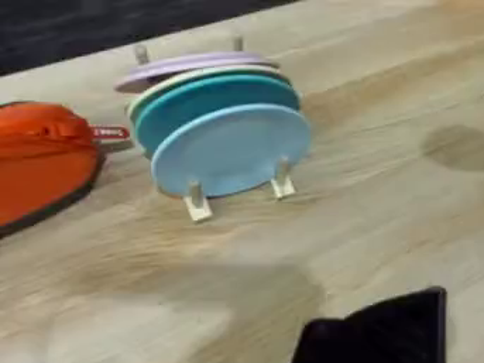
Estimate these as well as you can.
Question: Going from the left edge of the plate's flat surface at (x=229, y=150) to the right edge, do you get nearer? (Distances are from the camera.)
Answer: nope

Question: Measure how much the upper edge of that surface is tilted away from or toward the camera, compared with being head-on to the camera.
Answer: toward by 58°

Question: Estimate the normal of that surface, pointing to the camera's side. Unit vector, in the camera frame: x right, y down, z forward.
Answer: (0.32, 0.83, -0.46)

